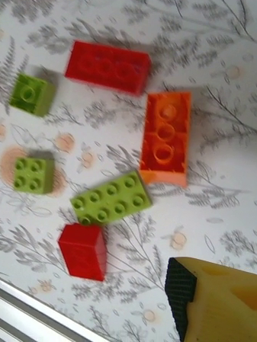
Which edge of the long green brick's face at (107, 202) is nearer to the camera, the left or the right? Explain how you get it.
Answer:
Normal (right, down, forward): x=-0.22, y=0.01, z=-0.97
Result: Right
